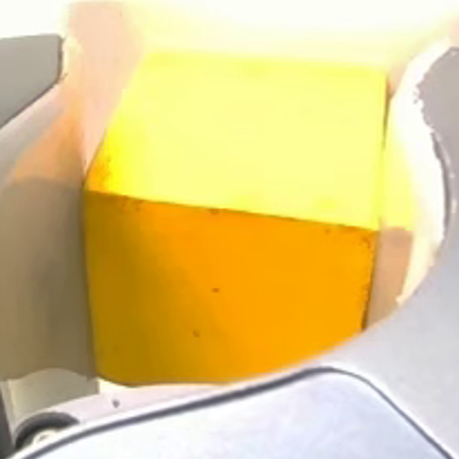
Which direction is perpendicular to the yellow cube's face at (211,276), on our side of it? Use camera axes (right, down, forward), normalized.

[-0.17, 0.56, -0.81]

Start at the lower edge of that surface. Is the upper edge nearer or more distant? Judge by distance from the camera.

nearer

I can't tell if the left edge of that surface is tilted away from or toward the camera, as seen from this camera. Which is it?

away

